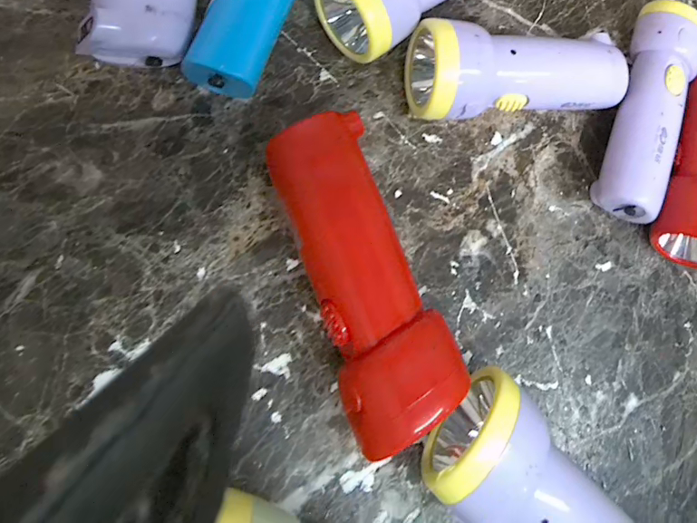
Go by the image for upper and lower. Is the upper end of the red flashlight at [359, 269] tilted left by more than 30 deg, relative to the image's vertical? no
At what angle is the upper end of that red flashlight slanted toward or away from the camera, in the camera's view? 3 deg away from the camera
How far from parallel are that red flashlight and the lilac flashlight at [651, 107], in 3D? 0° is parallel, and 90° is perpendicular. 51 deg
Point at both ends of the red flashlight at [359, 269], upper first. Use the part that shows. [304, 120] and [421, 438]
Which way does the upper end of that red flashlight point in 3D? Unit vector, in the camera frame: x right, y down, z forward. x=-0.41, y=-0.91, z=0.07
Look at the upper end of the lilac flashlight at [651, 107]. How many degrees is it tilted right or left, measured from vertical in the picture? 16 deg right
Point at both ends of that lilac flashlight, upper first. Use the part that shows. [681, 2] and [619, 217]
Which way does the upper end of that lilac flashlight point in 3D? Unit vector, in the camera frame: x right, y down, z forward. x=0.45, y=-0.89, z=0.07
